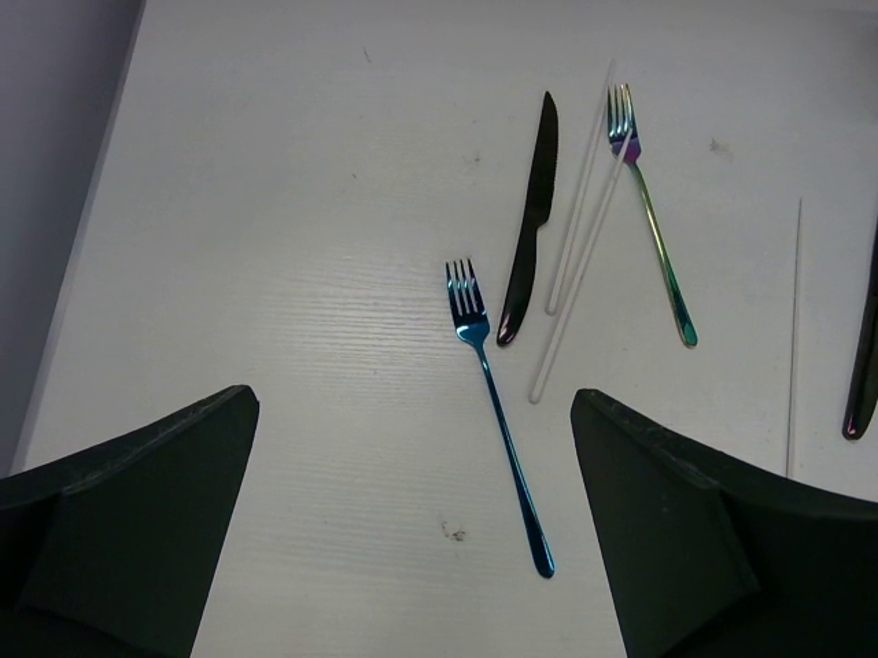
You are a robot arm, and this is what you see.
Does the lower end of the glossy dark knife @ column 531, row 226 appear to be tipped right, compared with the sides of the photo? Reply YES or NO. NO
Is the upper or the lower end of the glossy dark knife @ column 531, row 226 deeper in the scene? upper
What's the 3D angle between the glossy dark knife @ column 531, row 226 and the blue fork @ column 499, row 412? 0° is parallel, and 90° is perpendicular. 28°
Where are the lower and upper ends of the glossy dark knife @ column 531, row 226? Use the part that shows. column 507, row 347 and column 557, row 93
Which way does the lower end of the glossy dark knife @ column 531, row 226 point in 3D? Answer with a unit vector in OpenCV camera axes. (-0.22, 0.93, -0.29)
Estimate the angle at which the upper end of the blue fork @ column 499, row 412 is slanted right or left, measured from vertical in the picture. left by 17°
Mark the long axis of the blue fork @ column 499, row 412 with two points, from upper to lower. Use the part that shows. column 454, row 261 and column 548, row 578
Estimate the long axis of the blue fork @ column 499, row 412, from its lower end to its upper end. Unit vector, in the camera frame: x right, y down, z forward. (-0.26, -0.93, 0.25)
